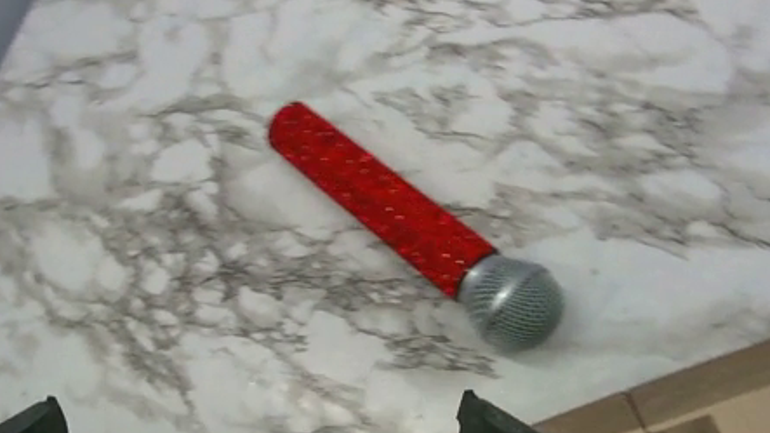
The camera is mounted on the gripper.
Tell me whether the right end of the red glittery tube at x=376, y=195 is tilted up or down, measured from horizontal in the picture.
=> down
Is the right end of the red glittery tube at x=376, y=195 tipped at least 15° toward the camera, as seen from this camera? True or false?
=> true
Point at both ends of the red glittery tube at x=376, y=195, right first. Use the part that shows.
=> x=474, y=276 and x=276, y=113
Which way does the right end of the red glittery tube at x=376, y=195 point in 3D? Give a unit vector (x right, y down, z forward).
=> (0.67, 0.56, -0.50)
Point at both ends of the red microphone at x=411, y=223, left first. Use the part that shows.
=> x=276, y=114 and x=548, y=335
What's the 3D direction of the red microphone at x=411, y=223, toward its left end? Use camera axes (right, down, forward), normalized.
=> (-0.65, -0.54, 0.54)
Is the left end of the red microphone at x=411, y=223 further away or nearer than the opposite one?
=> further away
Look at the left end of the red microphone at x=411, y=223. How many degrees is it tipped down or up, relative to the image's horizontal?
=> 39° up
